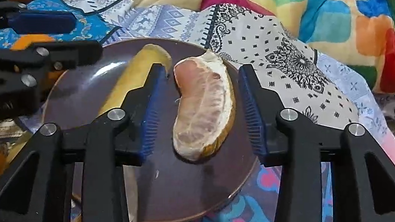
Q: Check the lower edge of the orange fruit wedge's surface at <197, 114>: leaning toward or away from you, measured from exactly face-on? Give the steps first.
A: Normal (right, down, forward): x=-0.36, y=-0.50, z=-0.79
Result: Toward me
